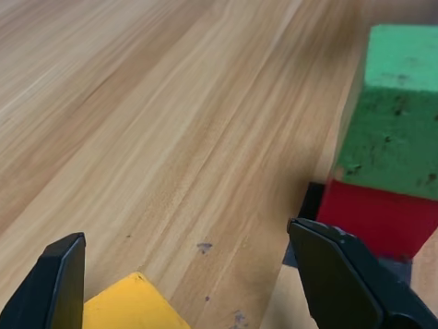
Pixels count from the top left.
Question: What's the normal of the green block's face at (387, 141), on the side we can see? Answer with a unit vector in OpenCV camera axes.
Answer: [-0.32, 0.60, -0.74]

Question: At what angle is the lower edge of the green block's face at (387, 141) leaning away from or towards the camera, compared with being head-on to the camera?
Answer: Away by 34 degrees.

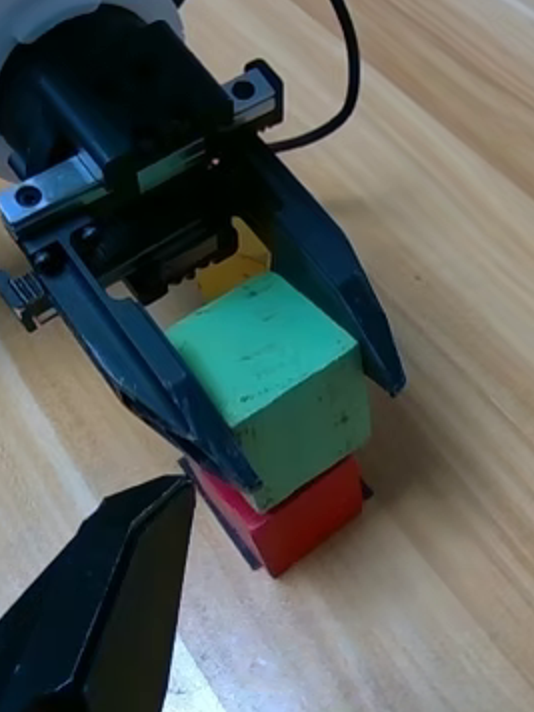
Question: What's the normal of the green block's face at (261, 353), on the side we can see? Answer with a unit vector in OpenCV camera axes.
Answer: [-0.17, -0.66, -0.73]

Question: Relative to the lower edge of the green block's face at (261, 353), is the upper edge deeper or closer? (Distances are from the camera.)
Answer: Deeper.

